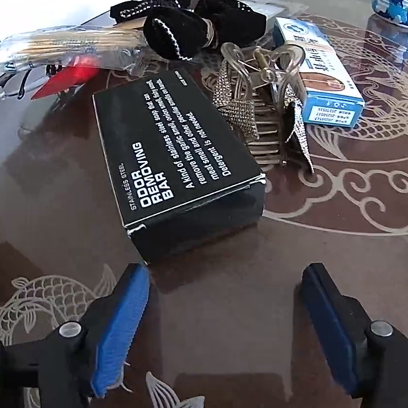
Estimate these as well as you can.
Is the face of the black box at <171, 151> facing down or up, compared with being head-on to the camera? up
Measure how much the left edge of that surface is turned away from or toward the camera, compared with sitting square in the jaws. away by 2 deg
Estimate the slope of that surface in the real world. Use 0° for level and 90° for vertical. 1 deg
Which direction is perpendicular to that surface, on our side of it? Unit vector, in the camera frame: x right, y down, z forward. [-0.08, -0.58, -0.81]
